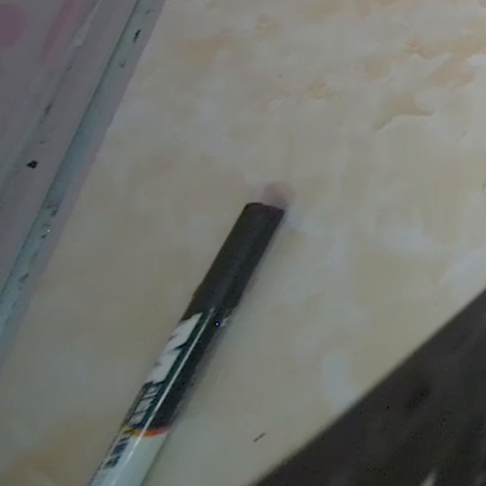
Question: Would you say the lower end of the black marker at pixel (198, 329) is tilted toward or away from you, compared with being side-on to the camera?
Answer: away

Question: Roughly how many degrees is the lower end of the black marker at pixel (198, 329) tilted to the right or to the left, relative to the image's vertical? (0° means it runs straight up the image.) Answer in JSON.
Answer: {"direction": "left", "degrees": 29}

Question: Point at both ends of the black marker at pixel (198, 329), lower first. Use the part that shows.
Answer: (112, 485) and (268, 203)

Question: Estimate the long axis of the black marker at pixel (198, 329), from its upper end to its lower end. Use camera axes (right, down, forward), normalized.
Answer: (-0.33, 0.92, 0.20)

